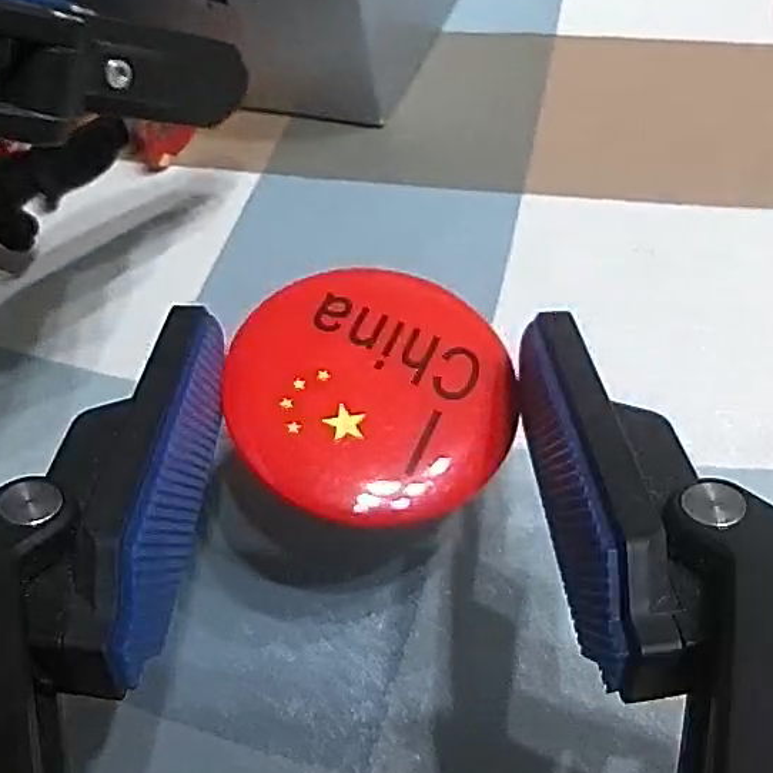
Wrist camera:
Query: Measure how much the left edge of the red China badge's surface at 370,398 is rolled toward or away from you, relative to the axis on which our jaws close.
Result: 5° toward me.
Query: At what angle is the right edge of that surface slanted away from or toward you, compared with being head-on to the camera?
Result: 6° away from me.
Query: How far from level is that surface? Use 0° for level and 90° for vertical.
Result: 16°.
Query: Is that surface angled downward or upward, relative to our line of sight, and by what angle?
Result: 27° upward.
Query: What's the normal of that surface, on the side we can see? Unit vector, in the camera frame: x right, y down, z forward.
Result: [0.10, -0.46, -0.88]
